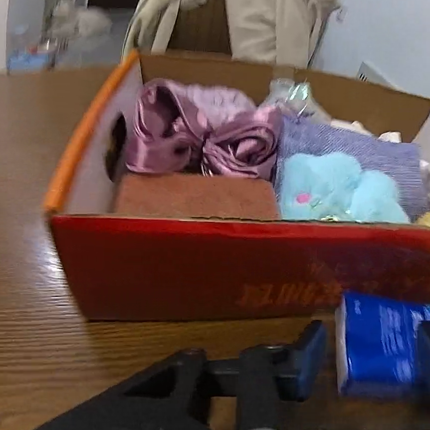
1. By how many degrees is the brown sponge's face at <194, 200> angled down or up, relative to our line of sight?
54° up
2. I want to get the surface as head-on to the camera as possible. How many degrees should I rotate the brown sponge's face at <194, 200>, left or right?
turn it 4° left
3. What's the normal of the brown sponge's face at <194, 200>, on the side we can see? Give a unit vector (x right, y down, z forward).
[0.07, -0.78, -0.62]
